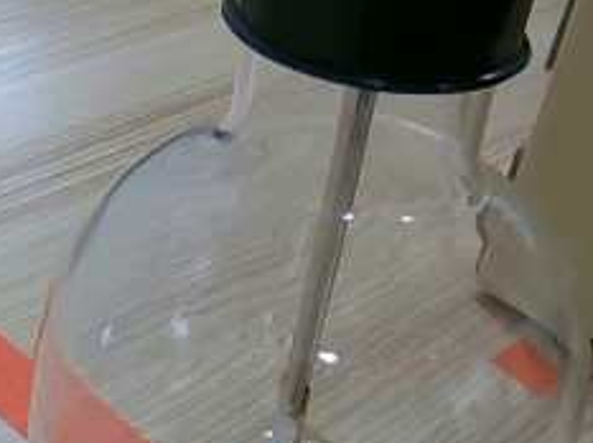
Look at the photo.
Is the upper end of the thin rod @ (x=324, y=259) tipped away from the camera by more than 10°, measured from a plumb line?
yes
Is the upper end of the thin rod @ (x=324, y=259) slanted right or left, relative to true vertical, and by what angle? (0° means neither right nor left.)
3° right
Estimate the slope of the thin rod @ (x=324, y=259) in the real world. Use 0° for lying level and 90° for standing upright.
61°
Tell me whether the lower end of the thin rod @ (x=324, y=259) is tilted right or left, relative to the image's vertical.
left
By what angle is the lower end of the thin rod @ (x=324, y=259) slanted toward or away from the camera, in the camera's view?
2° away
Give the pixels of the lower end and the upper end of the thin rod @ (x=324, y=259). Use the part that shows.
(x=288, y=417) and (x=362, y=89)
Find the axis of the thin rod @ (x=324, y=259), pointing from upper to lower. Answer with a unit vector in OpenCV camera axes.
(-0.20, 0.98, 0.01)
